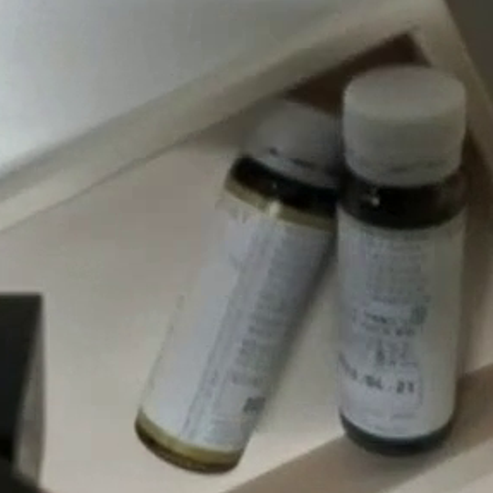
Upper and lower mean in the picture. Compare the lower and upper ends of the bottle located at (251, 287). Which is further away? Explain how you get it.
Ends: lower (185, 467); upper (316, 109)
Axis, upper to lower (right, down, forward): (-0.33, 0.92, 0.23)
Result: Lower
